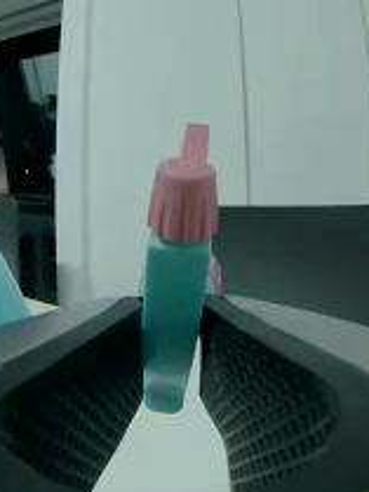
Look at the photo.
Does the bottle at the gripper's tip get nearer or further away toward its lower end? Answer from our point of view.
Further away.
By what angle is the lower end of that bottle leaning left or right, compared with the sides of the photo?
Left by 9 degrees.
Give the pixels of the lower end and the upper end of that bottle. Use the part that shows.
(155,411) and (201,125)
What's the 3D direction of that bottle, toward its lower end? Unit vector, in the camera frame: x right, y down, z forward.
(-0.13, 0.82, 0.56)
